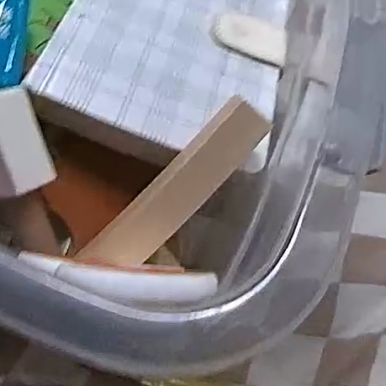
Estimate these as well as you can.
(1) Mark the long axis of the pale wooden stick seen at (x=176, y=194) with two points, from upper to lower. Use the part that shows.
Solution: (x=255, y=109) and (x=93, y=274)
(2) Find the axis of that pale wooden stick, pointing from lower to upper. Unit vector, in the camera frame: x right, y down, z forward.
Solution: x=0.66, y=-0.73, z=-0.17
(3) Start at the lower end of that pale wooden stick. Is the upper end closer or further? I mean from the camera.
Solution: closer
